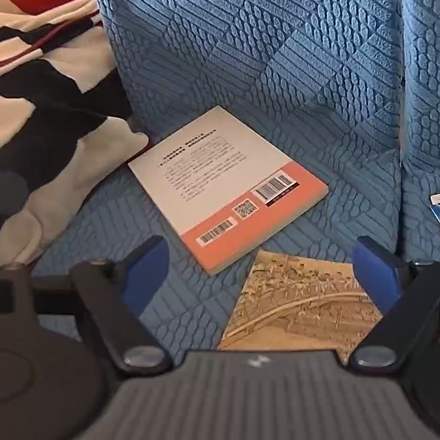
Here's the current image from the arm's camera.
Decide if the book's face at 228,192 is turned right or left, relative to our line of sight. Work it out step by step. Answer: Normal (right, down, forward): (-0.29, -0.57, -0.77)
Result: Left.
